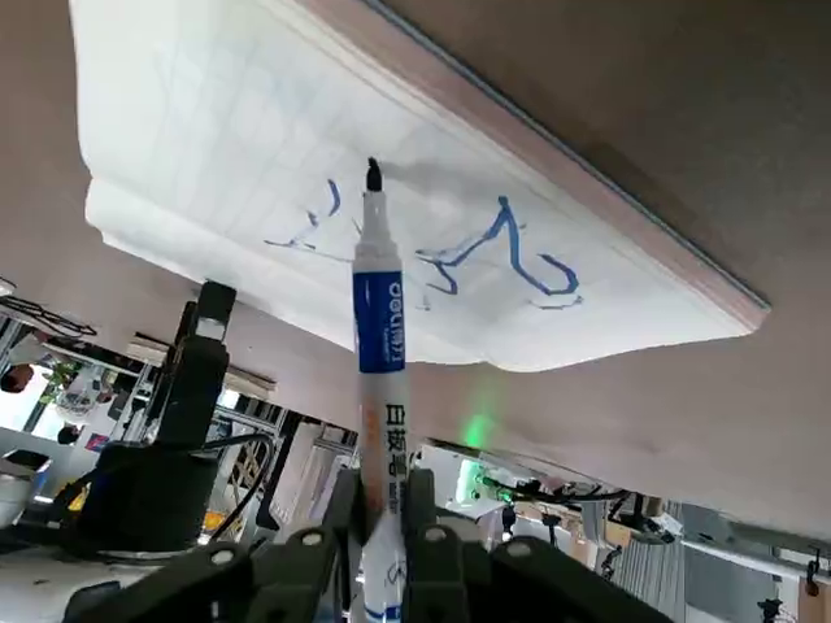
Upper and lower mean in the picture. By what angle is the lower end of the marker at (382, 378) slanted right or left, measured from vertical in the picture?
right by 2 degrees

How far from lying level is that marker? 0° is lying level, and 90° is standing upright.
61 degrees

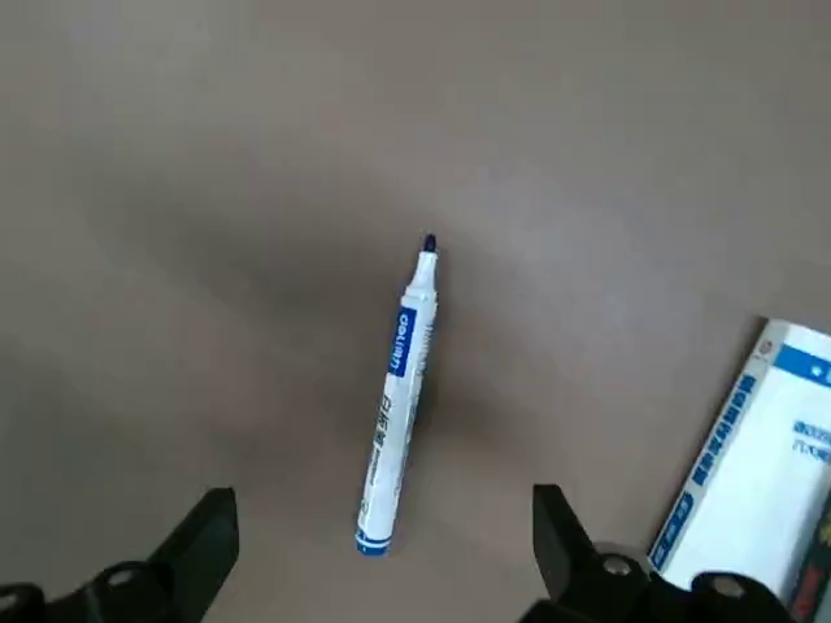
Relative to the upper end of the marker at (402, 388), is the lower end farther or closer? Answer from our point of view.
farther

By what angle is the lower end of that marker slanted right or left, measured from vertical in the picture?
left by 11 degrees

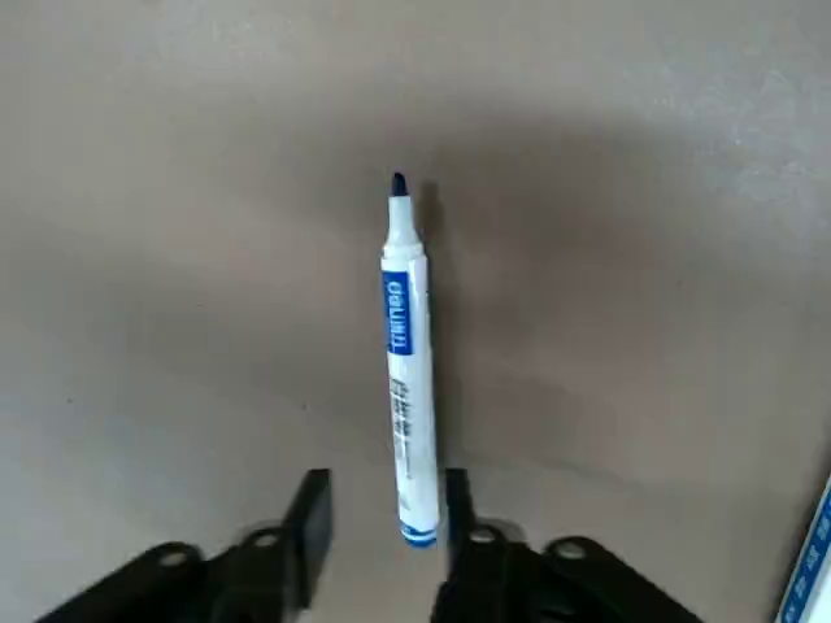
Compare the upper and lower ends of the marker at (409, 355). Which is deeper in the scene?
the lower end

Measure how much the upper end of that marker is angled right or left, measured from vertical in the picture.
left by 4 degrees

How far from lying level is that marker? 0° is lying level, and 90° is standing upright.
1 degree

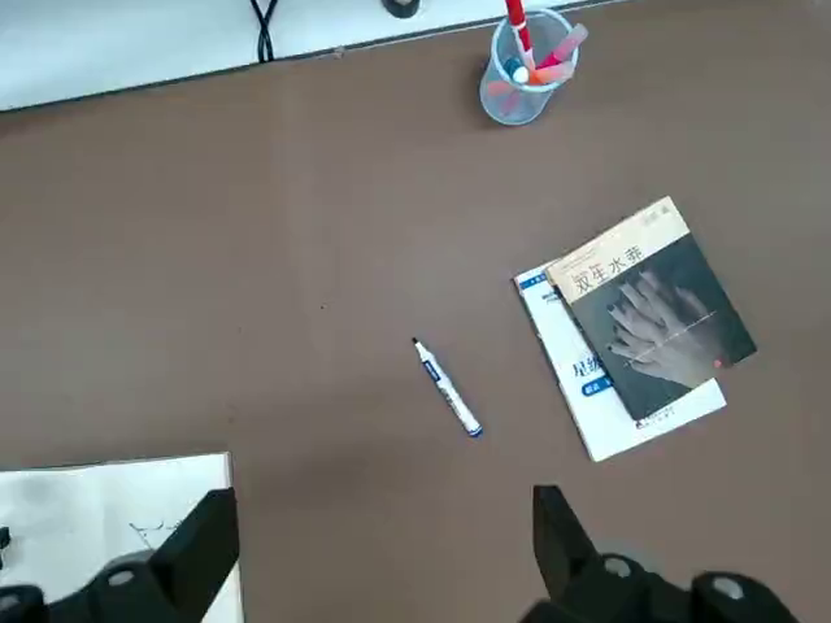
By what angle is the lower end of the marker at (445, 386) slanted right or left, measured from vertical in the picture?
right by 33 degrees

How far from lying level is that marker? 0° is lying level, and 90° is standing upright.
0 degrees

